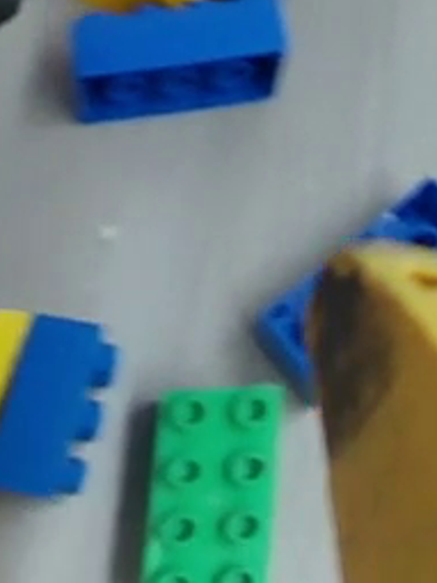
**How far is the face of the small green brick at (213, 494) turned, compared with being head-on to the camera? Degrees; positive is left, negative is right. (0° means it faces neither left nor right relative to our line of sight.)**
-5

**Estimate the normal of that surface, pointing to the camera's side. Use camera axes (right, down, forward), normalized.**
[0.08, -0.29, -0.96]

